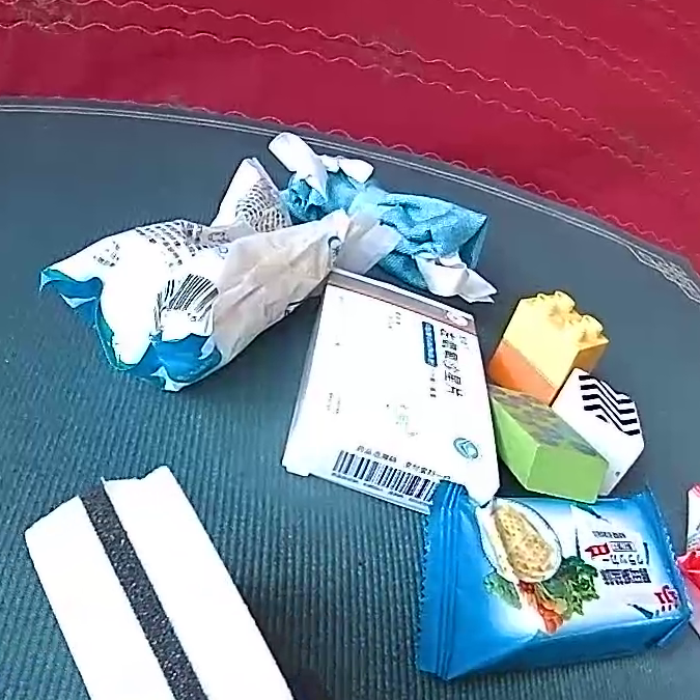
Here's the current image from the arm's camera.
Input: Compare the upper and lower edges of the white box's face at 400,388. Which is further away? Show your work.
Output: Normal (right, down, forward): x=0.29, y=-0.79, z=-0.54
Result: The upper edge.
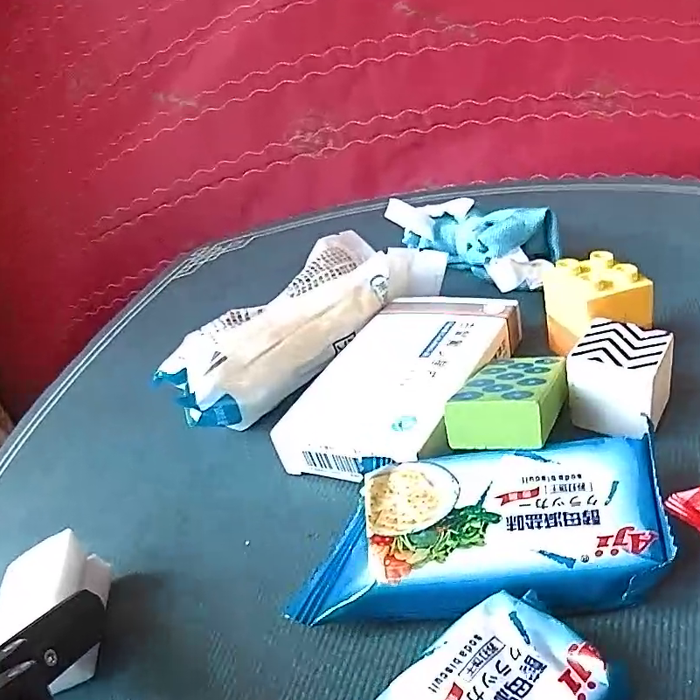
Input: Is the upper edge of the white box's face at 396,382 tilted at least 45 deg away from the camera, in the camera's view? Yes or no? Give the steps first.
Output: Normal (right, down, forward): x=-0.32, y=-0.82, z=-0.47
Result: Yes.
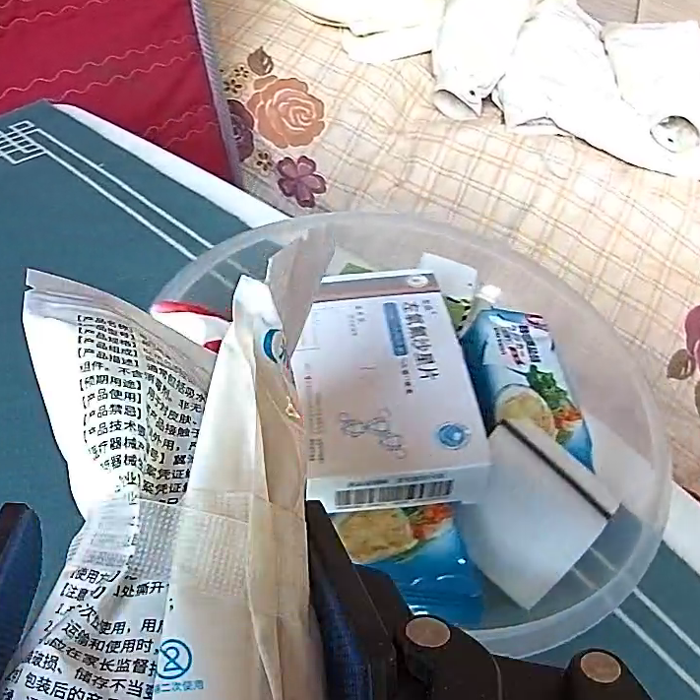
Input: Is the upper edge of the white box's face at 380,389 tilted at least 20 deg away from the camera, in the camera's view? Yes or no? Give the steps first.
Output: Normal (right, down, forward): x=0.01, y=-0.70, z=-0.71
Result: Yes.
